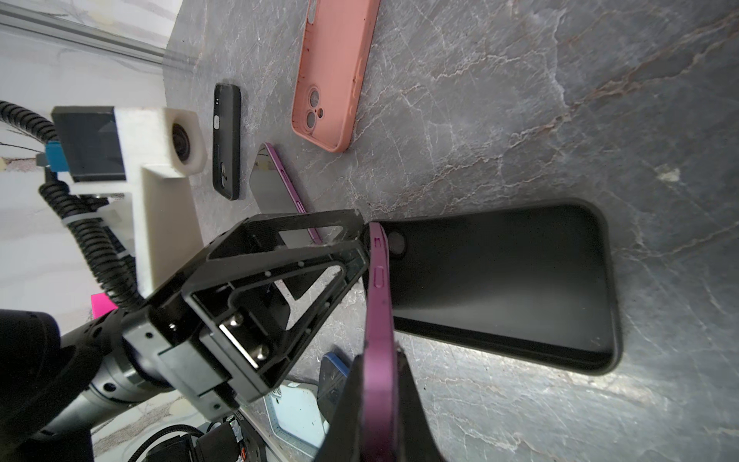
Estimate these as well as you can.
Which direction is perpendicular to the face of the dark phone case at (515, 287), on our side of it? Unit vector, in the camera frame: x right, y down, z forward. (-0.68, 0.13, -0.72)
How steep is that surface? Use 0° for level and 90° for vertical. 1°
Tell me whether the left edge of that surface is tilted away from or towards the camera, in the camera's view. away from the camera
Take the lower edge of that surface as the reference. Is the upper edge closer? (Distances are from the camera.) yes
